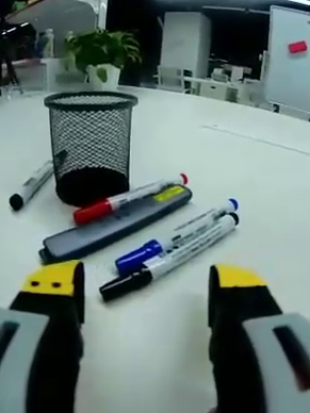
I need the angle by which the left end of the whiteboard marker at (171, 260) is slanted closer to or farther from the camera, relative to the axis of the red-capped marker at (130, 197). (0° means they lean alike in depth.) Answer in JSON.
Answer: {"direction": "closer", "degrees": 2}
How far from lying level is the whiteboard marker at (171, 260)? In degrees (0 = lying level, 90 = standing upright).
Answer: 1 degree
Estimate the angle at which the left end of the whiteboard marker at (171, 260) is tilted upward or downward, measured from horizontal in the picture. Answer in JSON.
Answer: {"direction": "down", "degrees": 30}
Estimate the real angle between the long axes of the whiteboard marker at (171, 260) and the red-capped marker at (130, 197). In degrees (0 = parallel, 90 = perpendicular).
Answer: 3 degrees
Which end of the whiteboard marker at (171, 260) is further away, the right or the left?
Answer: Right
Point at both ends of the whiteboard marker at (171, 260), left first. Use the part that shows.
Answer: (101, 295) and (238, 217)
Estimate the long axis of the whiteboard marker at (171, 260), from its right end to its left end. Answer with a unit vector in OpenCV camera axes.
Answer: [-0.78, 0.30, -0.55]
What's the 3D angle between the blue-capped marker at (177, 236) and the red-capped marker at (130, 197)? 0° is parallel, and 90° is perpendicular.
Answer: 2 degrees
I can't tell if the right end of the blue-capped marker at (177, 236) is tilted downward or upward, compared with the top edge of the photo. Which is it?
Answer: Up
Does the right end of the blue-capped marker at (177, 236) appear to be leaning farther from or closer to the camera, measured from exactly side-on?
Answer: Farther
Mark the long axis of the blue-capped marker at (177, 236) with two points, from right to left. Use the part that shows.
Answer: (236, 201) and (115, 267)
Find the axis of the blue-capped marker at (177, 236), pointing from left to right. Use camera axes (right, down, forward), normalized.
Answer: [0.78, -0.32, 0.53]
